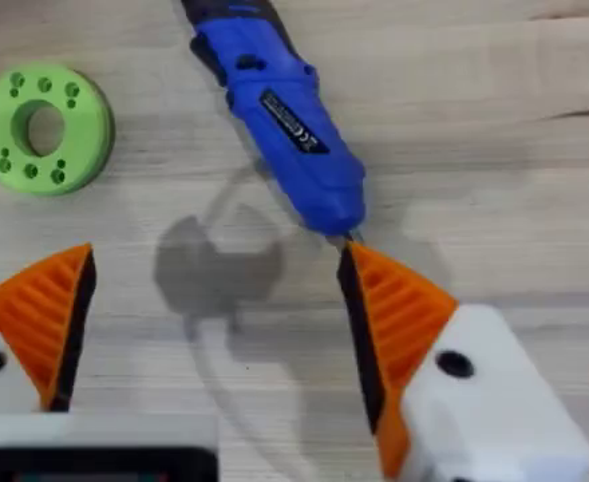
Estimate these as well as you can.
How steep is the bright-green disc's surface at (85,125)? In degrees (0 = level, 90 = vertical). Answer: 0 degrees.
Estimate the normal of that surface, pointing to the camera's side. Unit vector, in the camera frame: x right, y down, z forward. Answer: (0.05, 0.08, -1.00)
